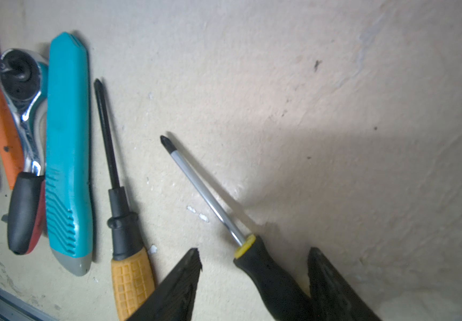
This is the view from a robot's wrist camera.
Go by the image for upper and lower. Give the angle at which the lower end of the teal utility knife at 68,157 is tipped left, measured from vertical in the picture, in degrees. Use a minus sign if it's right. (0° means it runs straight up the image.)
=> 0
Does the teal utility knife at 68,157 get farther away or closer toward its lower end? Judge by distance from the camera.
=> farther away
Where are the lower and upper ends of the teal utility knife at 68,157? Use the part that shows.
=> 68,280 and 68,33
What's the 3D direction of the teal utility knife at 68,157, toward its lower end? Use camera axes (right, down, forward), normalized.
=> [-0.16, 0.97, 0.21]
